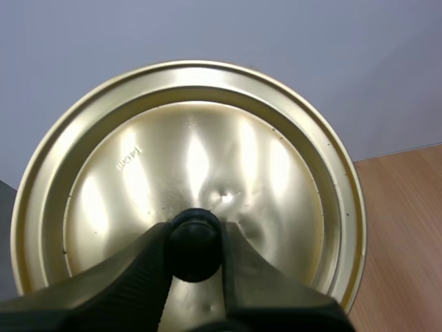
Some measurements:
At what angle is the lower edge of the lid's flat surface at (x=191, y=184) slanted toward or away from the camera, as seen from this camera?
0 degrees
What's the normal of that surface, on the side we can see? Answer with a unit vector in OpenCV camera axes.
(0.02, -0.07, -1.00)
